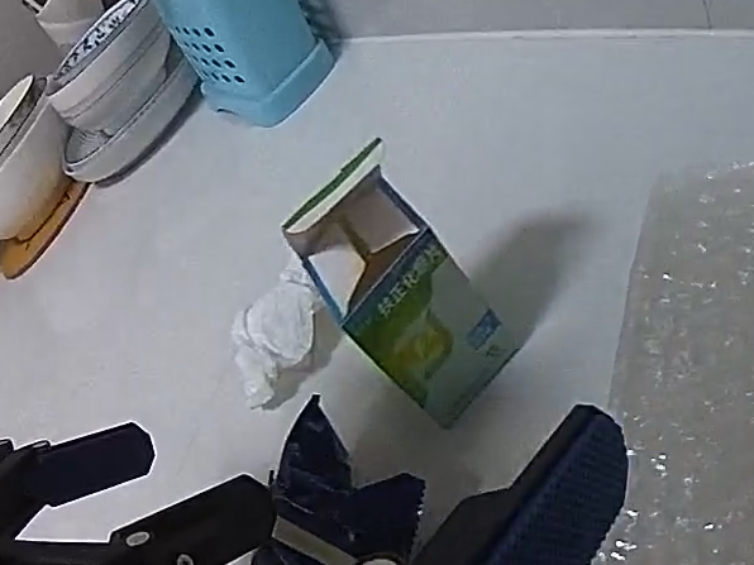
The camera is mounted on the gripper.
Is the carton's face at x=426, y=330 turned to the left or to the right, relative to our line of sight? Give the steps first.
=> Normal (right, down, forward): [0.45, 0.38, -0.81]
Result: To the right.
